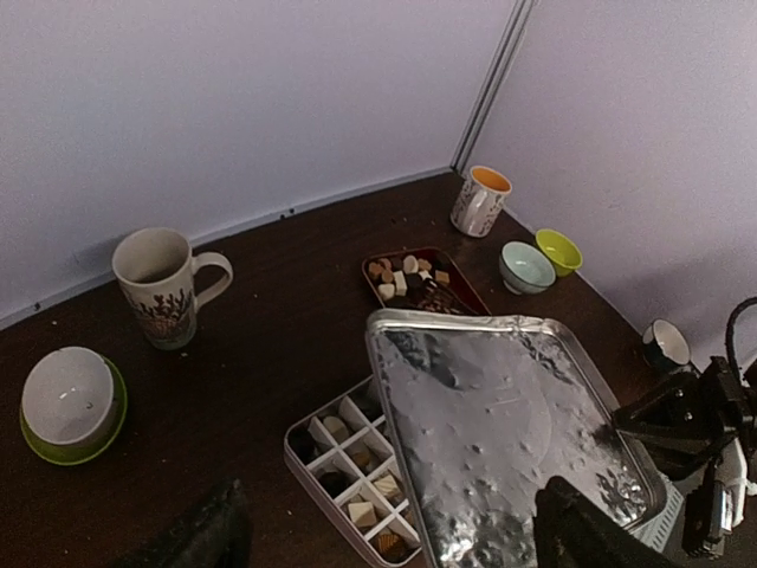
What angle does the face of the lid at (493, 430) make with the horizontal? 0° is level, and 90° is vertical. 7°
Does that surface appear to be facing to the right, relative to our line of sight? yes
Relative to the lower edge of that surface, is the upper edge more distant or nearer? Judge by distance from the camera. more distant
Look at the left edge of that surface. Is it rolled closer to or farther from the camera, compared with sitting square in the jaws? closer
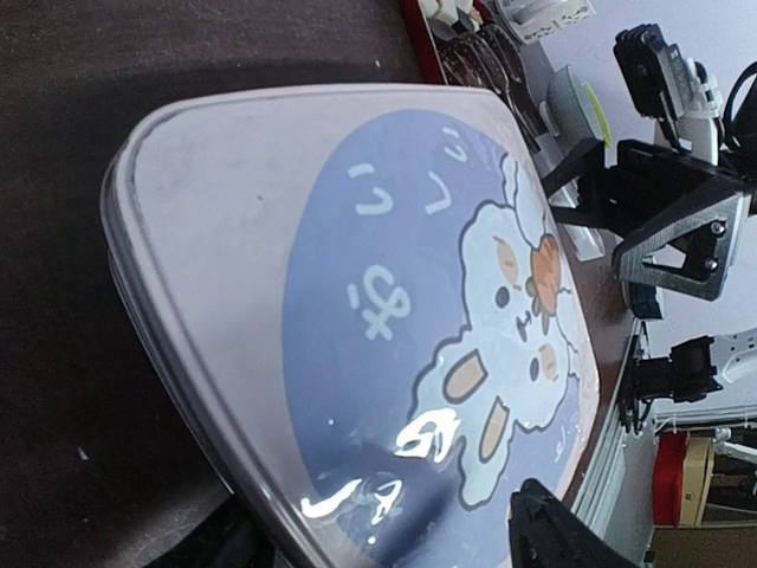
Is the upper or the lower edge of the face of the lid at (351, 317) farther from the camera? upper
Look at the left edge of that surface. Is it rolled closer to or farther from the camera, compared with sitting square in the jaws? closer
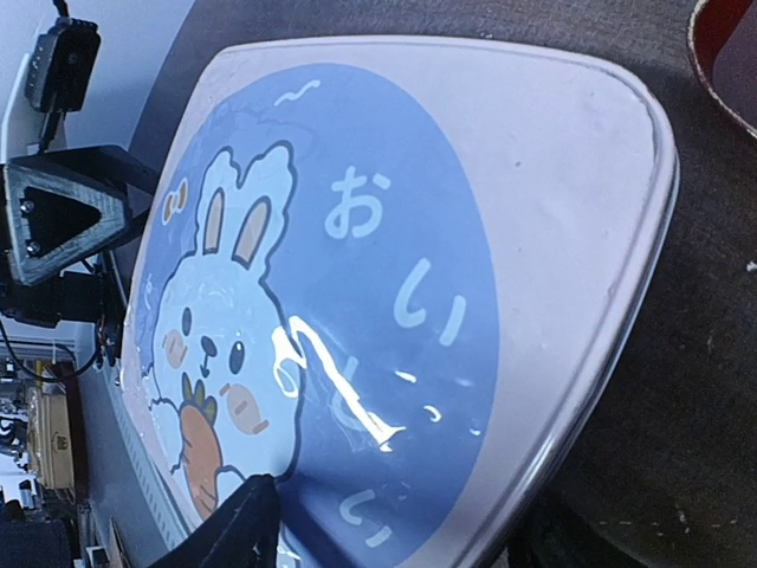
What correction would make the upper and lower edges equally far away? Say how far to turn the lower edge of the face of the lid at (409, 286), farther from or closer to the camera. turn it 8° farther from the camera
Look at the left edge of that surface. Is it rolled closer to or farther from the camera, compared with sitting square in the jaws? farther
